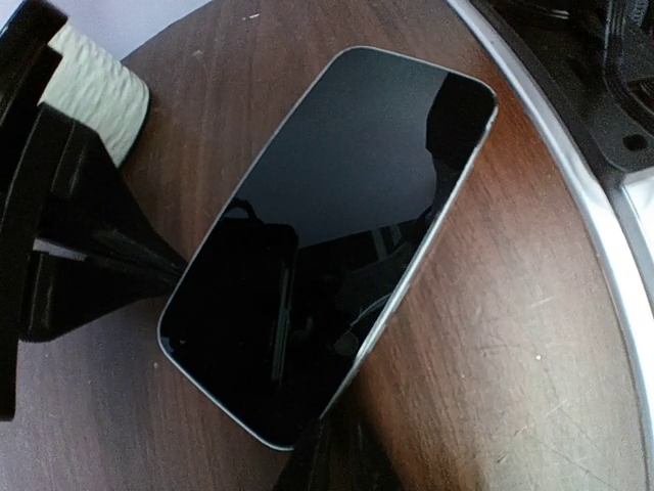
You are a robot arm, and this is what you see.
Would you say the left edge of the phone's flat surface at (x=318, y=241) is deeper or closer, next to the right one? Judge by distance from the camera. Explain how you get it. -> Normal (right, down, forward): x=-0.33, y=-0.31, z=-0.89
Result: deeper
